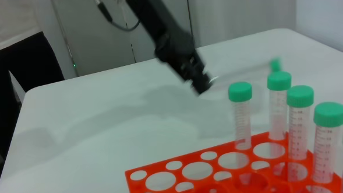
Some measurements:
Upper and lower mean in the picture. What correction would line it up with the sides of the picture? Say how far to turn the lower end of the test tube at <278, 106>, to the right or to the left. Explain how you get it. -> Ends: lower <278, 140>; upper <278, 71>
Result: 0°
